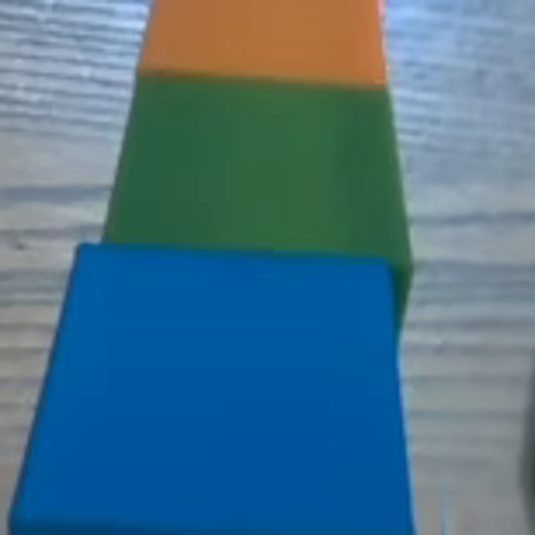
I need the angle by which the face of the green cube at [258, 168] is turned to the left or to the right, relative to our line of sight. 6° to the right
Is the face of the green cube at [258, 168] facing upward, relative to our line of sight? yes
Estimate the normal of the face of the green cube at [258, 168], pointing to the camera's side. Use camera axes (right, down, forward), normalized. x=0.07, y=-0.69, z=-0.72
